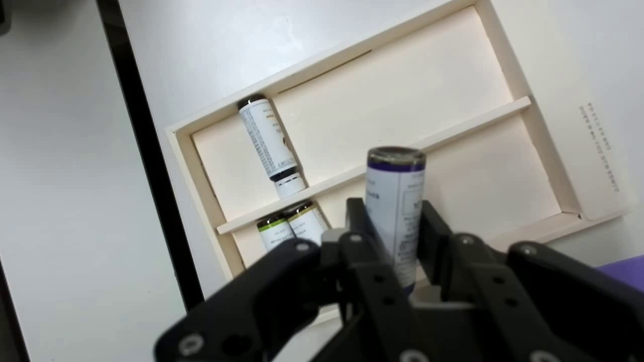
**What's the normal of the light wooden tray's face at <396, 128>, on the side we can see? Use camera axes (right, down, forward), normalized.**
[-0.12, 0.01, -0.99]

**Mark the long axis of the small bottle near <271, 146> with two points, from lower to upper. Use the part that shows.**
<292, 194> and <248, 96>

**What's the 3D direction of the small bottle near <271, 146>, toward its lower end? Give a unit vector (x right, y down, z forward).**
[0.41, 0.91, 0.01]

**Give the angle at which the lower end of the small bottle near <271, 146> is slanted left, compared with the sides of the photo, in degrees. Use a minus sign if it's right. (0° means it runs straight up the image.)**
-24

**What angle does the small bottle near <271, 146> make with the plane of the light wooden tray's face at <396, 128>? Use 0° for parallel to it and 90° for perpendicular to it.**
3 degrees.

